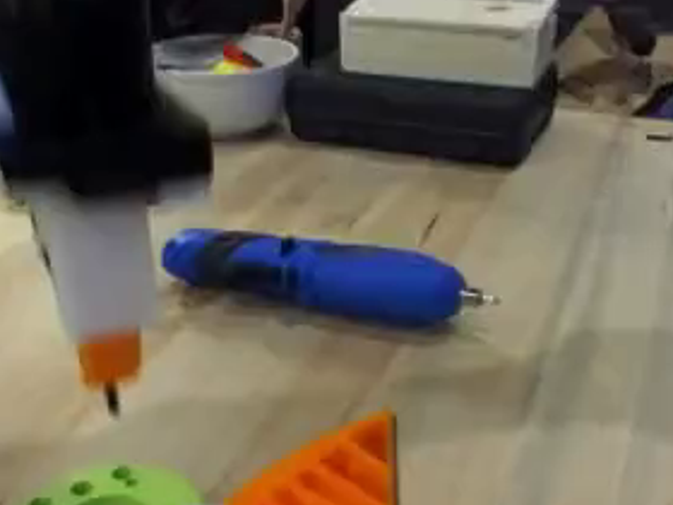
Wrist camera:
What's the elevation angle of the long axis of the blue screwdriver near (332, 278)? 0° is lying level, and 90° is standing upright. 1 deg
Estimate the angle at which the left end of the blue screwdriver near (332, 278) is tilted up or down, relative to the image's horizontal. Up by 10 deg
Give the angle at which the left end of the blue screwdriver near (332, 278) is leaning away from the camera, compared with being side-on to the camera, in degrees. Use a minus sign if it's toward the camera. 24
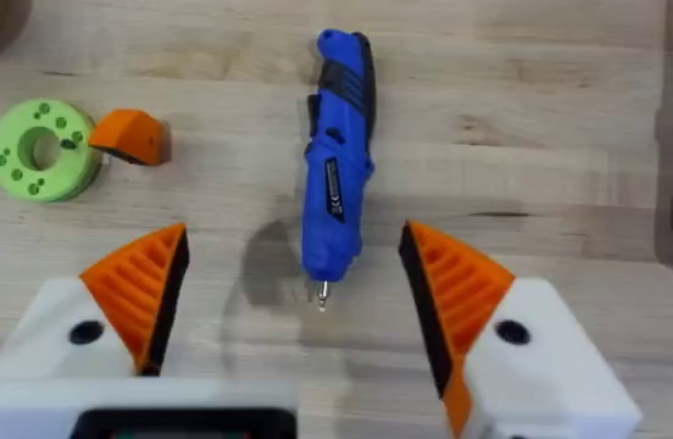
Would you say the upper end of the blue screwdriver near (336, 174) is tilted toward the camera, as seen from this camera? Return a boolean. False
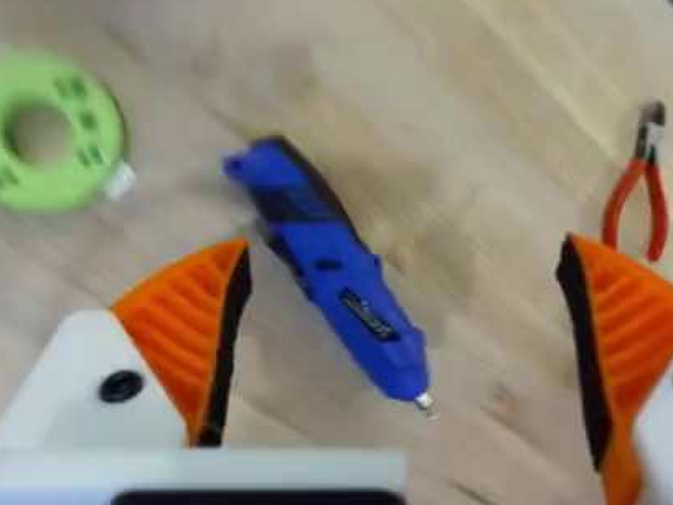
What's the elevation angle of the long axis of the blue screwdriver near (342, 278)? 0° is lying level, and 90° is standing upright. 3 deg
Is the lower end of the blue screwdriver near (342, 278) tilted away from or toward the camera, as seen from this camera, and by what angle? Away by 14 deg
